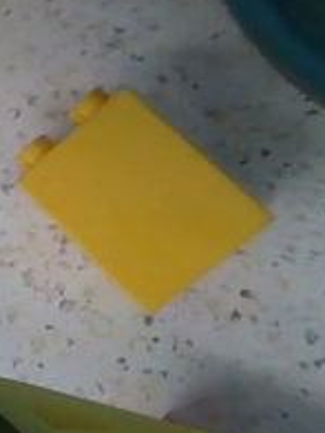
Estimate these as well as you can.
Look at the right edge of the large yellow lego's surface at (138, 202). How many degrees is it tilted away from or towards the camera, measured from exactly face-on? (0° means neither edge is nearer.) 0°.
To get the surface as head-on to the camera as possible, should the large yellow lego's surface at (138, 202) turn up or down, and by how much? Turn it down by 3°.
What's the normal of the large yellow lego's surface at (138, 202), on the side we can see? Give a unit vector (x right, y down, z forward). (0.02, -0.05, -1.00)
